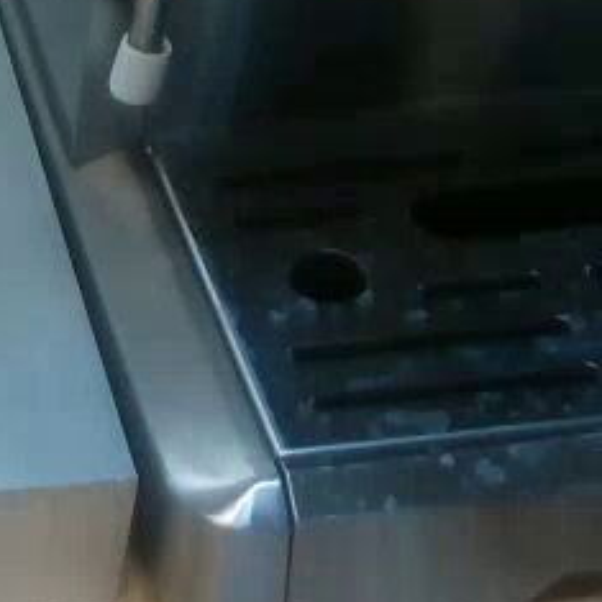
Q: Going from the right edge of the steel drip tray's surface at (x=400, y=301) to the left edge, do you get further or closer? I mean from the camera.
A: closer
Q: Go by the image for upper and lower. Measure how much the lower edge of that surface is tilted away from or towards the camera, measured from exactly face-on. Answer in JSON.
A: {"direction": "towards", "degrees": 48}
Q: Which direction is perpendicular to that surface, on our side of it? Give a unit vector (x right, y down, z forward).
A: (0.18, -0.73, -0.66)
